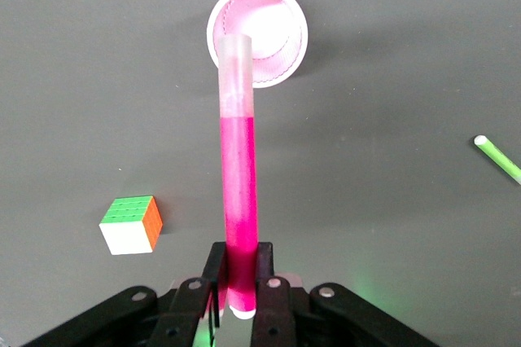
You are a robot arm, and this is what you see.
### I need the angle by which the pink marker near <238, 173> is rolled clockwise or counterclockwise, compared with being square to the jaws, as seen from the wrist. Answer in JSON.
{"direction": "CCW", "degrees": 1}

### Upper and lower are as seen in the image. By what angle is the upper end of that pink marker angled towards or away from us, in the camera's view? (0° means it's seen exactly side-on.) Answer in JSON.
{"direction": "towards", "degrees": 10}

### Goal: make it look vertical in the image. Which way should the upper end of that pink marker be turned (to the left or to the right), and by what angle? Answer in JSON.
{"turn": "right", "degrees": 2}

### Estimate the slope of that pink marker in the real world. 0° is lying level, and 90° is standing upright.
24 deg

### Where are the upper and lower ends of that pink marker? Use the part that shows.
<232, 34> and <244, 318>

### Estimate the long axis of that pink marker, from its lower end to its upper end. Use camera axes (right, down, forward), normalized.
x=-0.03, y=-0.99, z=-0.14

